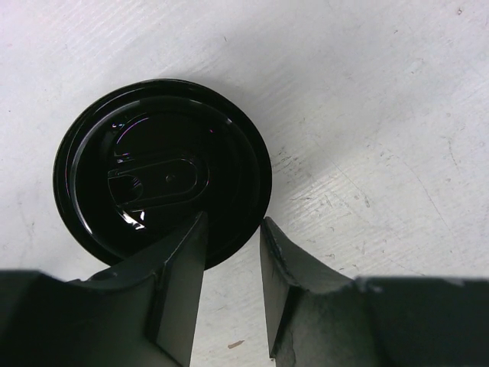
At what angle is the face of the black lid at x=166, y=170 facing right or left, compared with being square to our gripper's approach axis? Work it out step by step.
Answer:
Normal (right, down, forward): x=0.04, y=0.16, z=-0.99
Fingers: x=0.01, y=-0.77, z=0.64
Result: 3° right
